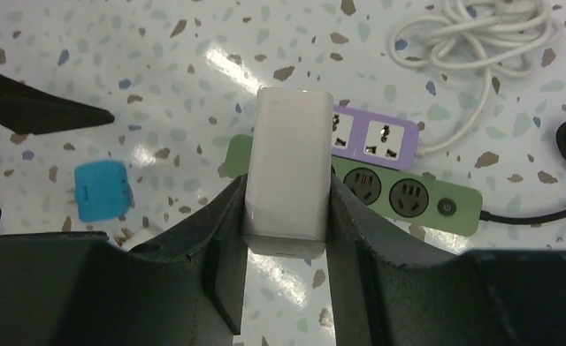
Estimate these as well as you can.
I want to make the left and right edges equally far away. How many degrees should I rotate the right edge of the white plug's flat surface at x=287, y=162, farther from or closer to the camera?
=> turn it closer to the camera by 2 deg
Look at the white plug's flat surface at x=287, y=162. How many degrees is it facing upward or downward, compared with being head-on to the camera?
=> up by 17 deg
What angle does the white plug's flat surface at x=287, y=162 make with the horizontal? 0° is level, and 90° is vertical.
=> 17 deg
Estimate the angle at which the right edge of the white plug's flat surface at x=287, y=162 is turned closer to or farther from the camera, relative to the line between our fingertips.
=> farther by 2 deg
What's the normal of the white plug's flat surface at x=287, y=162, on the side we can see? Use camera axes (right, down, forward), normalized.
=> [0.01, -0.27, -0.96]
